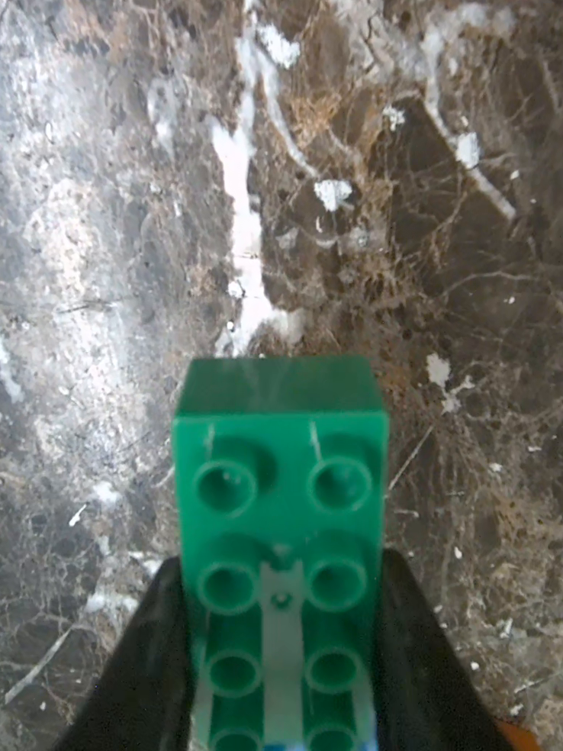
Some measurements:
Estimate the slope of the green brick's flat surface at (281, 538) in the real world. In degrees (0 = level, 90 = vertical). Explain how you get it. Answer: Normal (right, down, forward): [0.04, 0.35, -0.93]
Up: [0.03, 0.43, -0.90]
Result: 5 degrees
